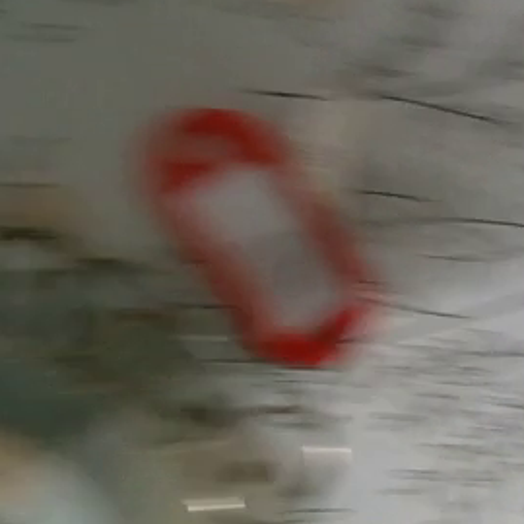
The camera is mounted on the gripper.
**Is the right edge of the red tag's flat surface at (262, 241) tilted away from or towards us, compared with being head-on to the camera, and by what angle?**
Away from us by 1 degree

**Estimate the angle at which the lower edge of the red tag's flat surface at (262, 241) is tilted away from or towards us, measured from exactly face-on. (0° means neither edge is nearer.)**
Towards us by 3 degrees

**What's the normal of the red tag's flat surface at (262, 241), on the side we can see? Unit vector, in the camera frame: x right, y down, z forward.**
x=0.02, y=-0.03, z=-1.00

